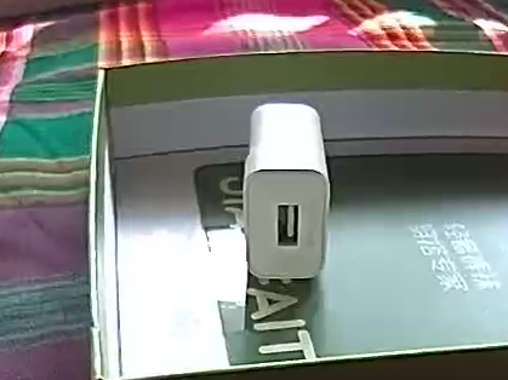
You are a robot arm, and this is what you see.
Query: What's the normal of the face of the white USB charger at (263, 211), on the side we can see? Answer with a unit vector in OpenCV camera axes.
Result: [-0.04, 0.46, -0.89]
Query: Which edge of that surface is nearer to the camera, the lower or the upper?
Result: Upper.
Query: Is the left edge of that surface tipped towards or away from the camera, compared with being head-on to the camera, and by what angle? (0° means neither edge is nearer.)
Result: 2 degrees away.
